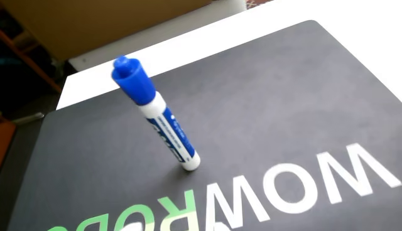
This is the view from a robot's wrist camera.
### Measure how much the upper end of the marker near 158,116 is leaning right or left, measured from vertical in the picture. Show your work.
Ends: upper 117,58; lower 195,168
Result: 35 deg left

